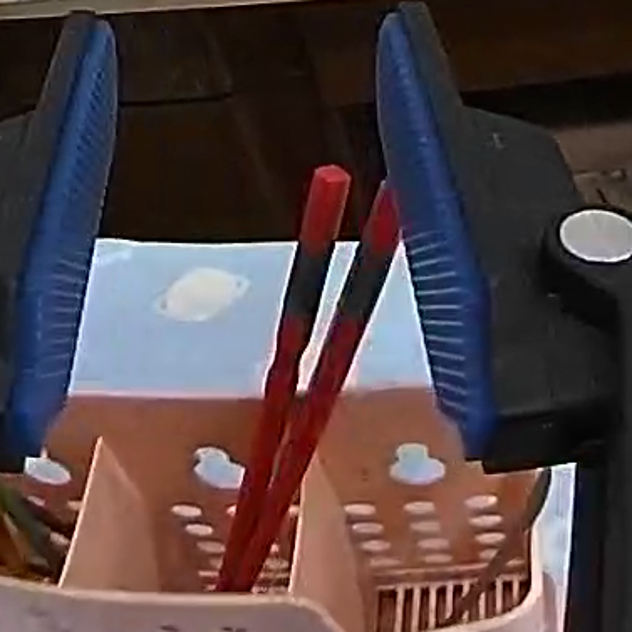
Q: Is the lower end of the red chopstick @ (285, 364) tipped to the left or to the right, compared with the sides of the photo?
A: left
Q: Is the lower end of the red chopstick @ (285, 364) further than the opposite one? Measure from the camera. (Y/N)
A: Y
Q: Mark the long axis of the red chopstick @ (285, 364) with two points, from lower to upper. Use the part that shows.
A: (233, 561) and (333, 164)
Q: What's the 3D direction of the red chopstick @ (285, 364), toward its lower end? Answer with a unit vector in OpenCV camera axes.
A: [-0.19, 0.80, 0.57]
